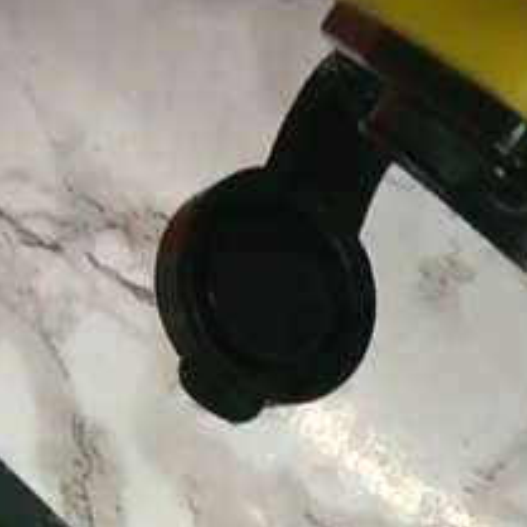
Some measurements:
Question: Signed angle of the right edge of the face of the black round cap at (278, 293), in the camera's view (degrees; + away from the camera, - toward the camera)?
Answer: -5

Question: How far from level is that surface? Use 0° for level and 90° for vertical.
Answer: 24°

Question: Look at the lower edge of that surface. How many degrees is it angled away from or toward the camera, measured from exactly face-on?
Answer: toward the camera by 9°

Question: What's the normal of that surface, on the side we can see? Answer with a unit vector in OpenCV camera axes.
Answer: x=-0.09, y=-0.19, z=-0.98

